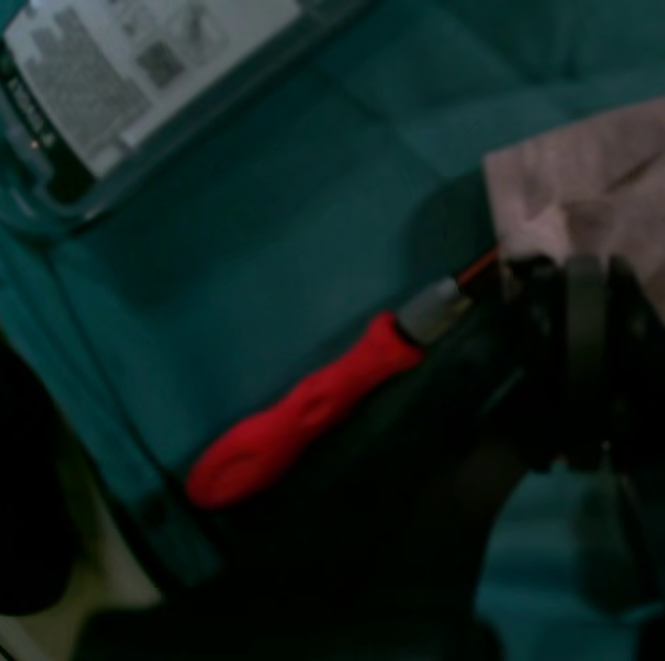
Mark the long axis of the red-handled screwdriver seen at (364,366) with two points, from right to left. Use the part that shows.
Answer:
(500,259) and (193,502)
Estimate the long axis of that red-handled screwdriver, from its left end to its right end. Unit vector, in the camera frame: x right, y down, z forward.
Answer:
[0.66, -0.60, -0.45]
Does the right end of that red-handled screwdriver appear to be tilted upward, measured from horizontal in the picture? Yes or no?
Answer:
yes
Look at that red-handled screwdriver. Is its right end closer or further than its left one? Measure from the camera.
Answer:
closer
